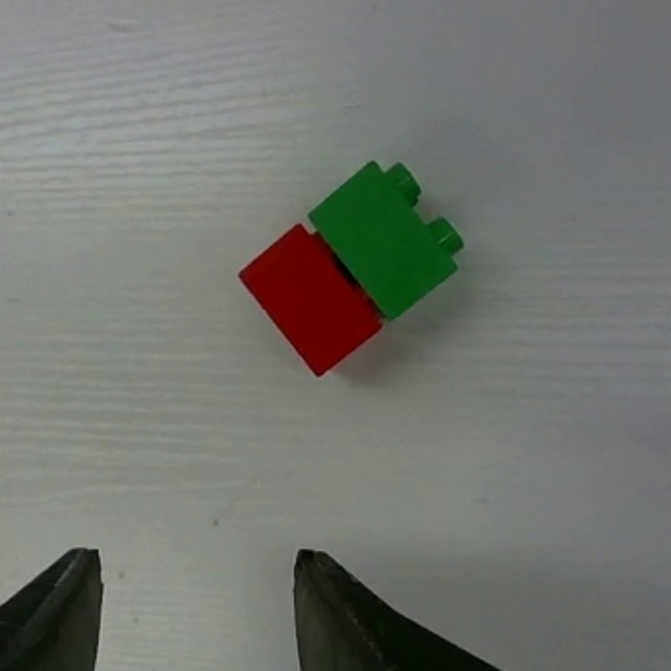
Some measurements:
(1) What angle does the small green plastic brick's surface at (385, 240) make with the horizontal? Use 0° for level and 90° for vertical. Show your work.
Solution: Normal (right, down, forward): x=-0.05, y=0.01, z=-1.00
Up: x=-0.08, y=0.05, z=-1.00
Result: 3°
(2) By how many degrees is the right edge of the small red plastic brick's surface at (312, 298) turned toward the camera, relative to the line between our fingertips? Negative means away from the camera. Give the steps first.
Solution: Normal (right, down, forward): x=-0.07, y=0.03, z=-1.00
Line between the fingertips: x=0.99, y=0.00, z=0.16
Result: 13
